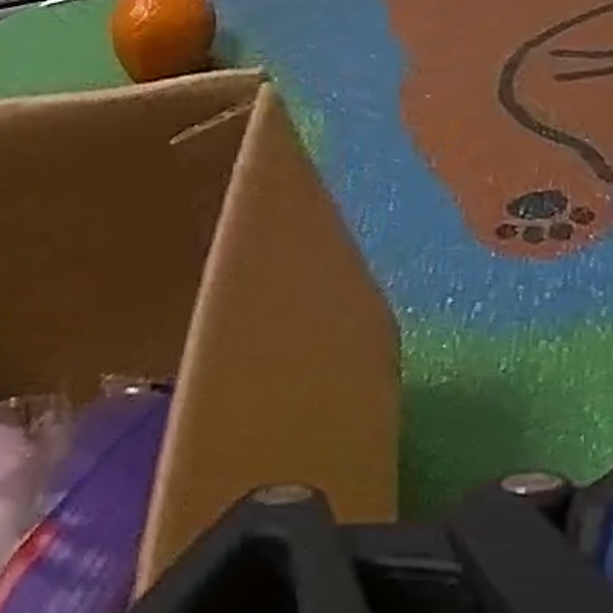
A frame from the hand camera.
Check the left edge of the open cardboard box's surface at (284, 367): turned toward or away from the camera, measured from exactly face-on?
toward the camera
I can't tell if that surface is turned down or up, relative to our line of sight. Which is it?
up
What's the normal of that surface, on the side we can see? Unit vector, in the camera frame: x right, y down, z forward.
x=0.88, y=-0.19, z=-0.43
